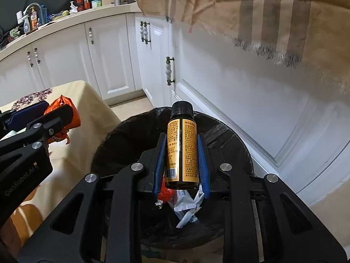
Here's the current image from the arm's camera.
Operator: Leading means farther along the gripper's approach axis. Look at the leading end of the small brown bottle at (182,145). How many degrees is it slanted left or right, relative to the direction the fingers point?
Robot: left by 1 deg
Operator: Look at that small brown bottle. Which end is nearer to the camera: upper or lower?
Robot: lower
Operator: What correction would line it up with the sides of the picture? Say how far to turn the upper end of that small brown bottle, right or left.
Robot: 0 deg
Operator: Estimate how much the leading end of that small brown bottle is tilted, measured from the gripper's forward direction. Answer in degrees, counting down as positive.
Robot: -33
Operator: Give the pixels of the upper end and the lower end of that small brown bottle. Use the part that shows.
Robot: (181,101) and (182,189)
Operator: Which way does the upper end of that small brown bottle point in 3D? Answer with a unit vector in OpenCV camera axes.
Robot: [0.02, -0.86, 0.50]
